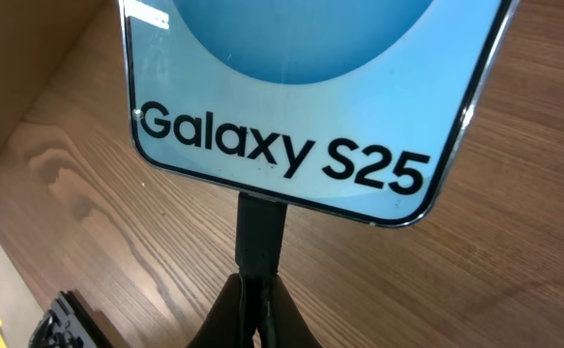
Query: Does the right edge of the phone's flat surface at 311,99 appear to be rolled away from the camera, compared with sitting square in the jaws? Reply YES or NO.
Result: NO
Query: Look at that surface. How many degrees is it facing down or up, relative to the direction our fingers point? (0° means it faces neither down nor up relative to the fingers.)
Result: 5 degrees up.
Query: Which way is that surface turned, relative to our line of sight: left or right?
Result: Left.
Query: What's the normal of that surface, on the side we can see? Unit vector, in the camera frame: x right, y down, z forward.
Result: (-0.24, 0.32, -0.92)
